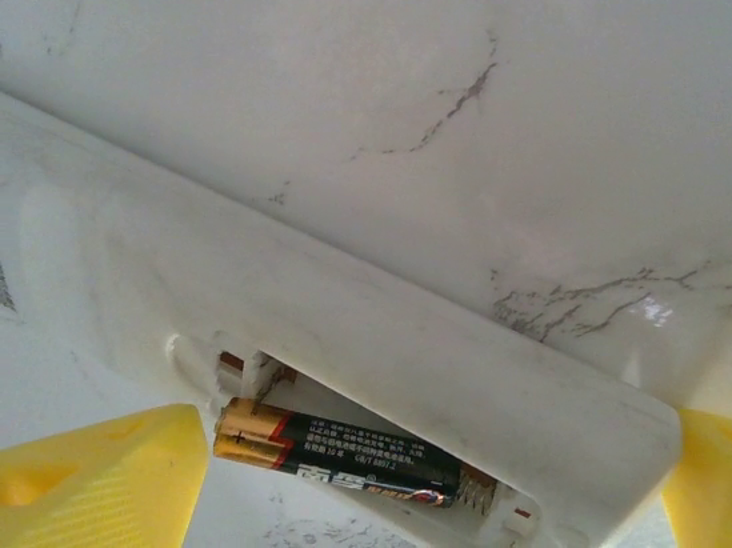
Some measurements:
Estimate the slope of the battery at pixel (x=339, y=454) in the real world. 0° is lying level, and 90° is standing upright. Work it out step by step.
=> Ends: right (x=460, y=482); left (x=216, y=423)
Axis, left to right (right, down, forward): x=0.97, y=0.24, z=-0.09
Up: x=-0.42, y=0.52, z=-0.74
Result: 12°
